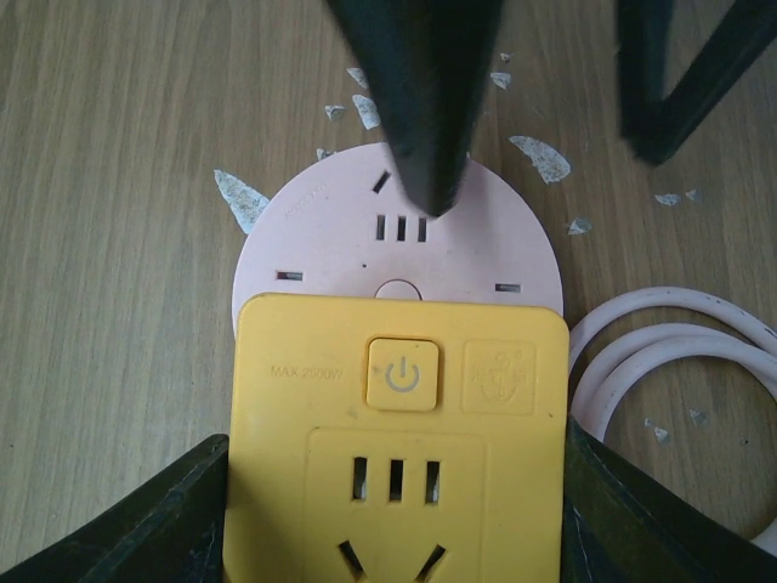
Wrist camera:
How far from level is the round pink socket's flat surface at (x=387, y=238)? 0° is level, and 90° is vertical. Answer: 4 degrees.
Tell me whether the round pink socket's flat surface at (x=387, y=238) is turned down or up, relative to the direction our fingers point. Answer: Up.
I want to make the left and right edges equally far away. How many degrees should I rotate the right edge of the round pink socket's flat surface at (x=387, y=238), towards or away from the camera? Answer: Turn it towards the camera by 2 degrees.
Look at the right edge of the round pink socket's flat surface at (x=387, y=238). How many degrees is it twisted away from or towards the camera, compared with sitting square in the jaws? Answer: Away from the camera by 2 degrees.
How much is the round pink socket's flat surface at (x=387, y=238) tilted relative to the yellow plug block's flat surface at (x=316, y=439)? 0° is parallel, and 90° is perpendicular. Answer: 6 degrees.
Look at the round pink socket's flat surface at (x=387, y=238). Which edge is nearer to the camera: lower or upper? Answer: The lower edge.
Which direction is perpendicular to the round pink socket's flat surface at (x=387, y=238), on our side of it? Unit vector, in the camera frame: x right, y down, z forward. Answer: (0.03, -0.17, -0.99)
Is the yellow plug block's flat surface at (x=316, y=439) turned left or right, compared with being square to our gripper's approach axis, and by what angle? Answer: 0 degrees.
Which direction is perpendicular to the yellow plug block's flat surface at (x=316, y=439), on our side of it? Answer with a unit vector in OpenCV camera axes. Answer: (-0.01, -0.08, -1.00)
